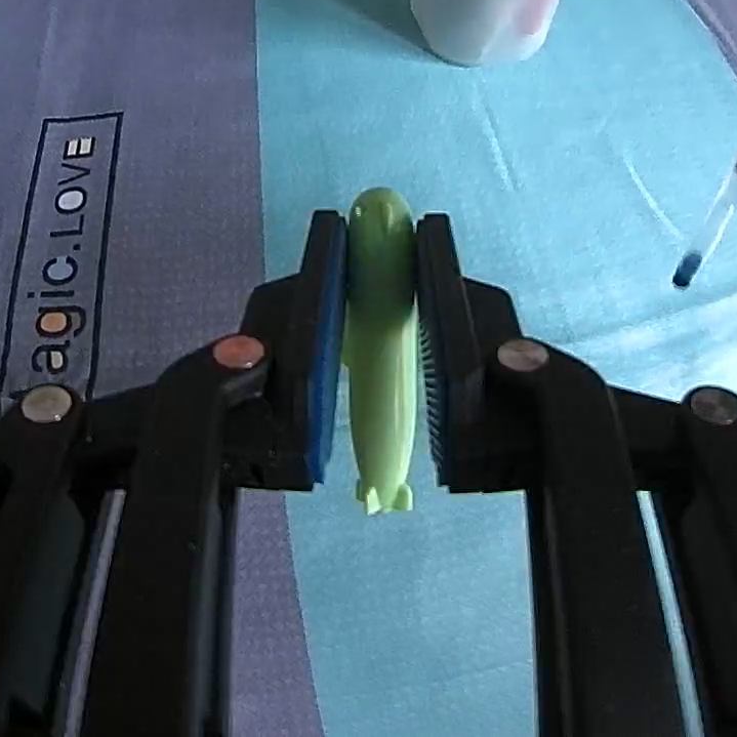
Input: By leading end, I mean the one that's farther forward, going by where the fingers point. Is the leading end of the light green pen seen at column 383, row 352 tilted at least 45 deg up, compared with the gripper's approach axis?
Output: yes
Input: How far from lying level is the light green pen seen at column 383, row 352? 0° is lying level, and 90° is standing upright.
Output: 38 deg
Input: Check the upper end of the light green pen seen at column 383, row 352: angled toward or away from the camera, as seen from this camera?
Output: toward
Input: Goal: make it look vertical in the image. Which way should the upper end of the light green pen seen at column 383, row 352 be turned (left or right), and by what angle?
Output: turn it 1 deg right
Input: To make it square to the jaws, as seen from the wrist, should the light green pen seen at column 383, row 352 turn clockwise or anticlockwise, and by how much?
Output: turn it 1 deg clockwise
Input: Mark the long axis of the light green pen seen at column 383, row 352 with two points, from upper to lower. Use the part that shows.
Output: column 380, row 188 and column 385, row 513
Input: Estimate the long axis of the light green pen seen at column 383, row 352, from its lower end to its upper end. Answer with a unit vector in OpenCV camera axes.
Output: (-0.02, -0.93, -0.37)
